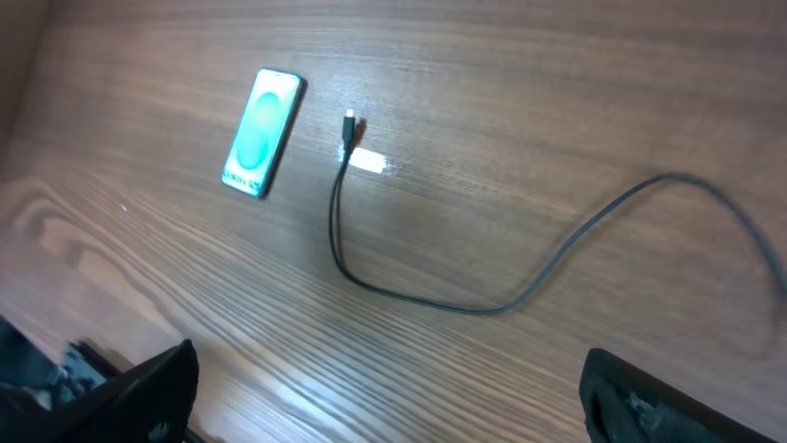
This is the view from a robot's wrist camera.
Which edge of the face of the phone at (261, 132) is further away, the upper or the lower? Upper
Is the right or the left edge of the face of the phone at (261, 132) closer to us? Right
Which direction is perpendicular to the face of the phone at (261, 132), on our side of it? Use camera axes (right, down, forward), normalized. (-0.42, -0.13, -0.90)
